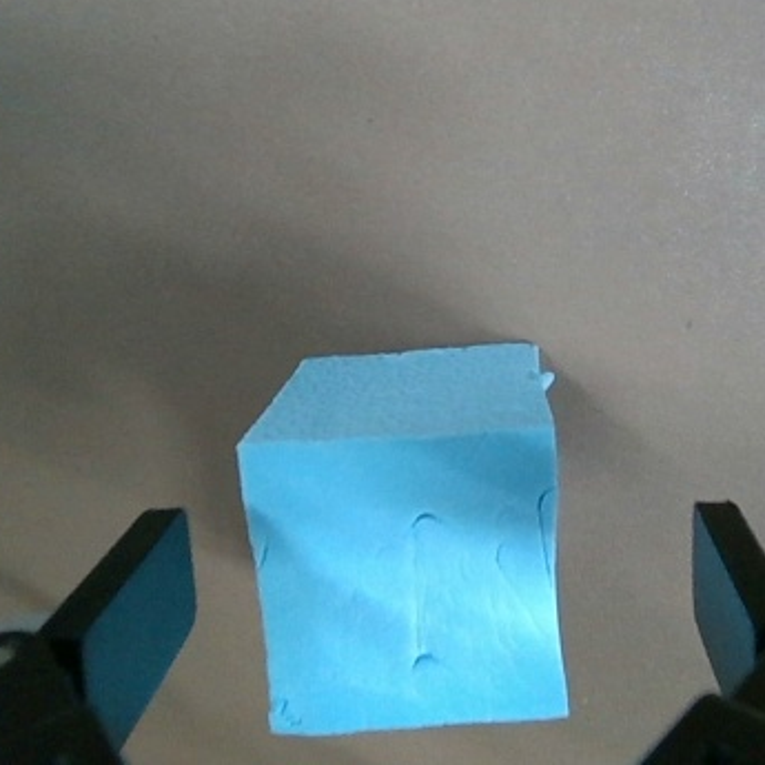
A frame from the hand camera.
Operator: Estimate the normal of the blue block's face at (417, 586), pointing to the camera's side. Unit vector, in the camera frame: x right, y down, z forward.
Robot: [-0.15, 0.23, -0.96]
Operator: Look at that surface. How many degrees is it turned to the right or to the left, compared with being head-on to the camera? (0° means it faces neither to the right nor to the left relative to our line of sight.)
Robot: Left by 7 deg.
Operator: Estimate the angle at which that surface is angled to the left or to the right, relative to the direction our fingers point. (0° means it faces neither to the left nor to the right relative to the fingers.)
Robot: Left by 1 deg.
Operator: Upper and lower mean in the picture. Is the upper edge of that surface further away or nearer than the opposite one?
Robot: Nearer.
